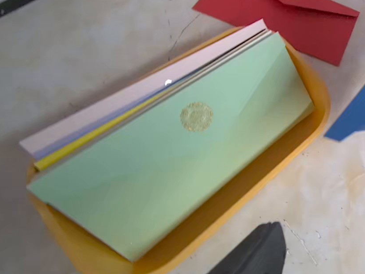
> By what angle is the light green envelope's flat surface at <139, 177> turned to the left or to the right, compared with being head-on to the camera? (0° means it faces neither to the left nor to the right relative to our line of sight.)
14° to the right
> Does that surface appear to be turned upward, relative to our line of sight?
no
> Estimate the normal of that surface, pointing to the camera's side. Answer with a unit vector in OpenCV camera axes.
[0.29, 0.31, -0.91]
